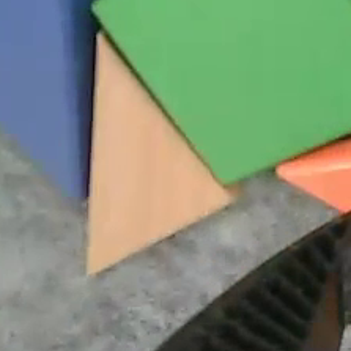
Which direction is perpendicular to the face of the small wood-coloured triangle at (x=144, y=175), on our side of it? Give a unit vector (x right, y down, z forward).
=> (-0.31, 0.51, -0.80)
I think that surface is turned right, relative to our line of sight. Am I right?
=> no
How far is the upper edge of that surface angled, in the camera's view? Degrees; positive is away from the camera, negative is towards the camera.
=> -33
